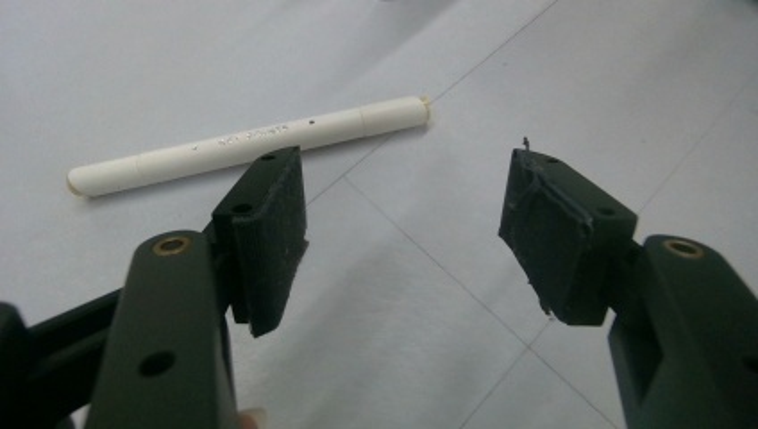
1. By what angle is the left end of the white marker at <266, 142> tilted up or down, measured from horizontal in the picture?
Down by 12°.
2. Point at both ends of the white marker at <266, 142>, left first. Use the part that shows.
<68, 186> and <428, 106>
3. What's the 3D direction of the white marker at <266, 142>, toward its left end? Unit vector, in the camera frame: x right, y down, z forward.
x=-0.97, y=0.23, z=-0.05
